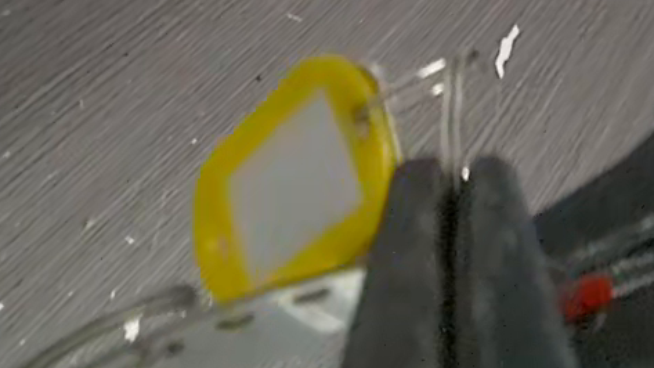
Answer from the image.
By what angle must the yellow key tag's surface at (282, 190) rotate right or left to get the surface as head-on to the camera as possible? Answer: turn it 50° right
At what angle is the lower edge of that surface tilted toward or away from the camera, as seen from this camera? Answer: 6° away
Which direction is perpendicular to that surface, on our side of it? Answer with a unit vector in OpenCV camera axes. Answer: x=-0.73, y=0.08, z=-0.68
